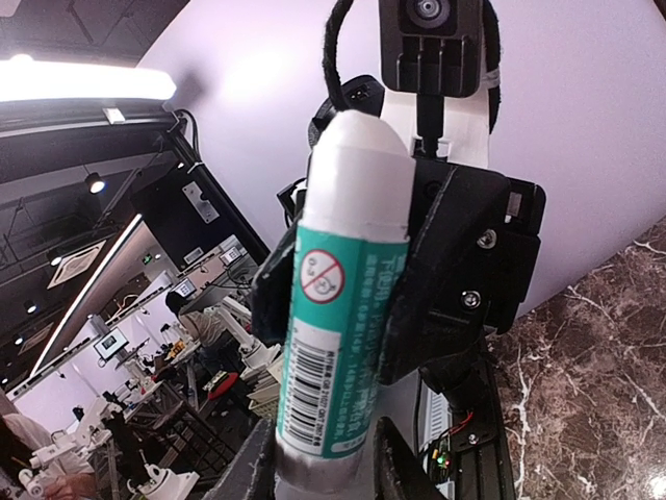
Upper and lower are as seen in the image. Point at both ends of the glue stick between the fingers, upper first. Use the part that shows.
column 369, row 112 and column 311, row 491

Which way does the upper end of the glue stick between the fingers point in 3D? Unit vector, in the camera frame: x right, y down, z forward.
x=0.13, y=-0.98, z=-0.16

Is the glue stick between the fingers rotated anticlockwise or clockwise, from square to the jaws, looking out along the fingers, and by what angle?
8° clockwise

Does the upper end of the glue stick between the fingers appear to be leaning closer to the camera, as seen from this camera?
Yes

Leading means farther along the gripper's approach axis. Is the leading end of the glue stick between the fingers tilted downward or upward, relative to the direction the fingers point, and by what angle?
74° upward

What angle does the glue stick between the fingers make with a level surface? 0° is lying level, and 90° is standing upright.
46°

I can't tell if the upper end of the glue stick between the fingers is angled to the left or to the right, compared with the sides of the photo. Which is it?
To the right

